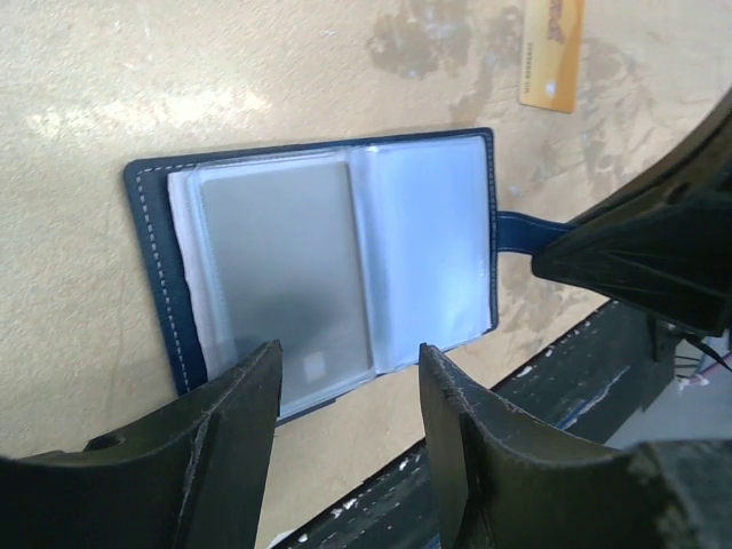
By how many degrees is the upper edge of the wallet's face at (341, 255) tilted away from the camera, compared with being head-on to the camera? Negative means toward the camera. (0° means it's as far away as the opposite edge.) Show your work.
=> Normal (right, down, forward): [0.58, 0.16, -0.80]
Result: -8
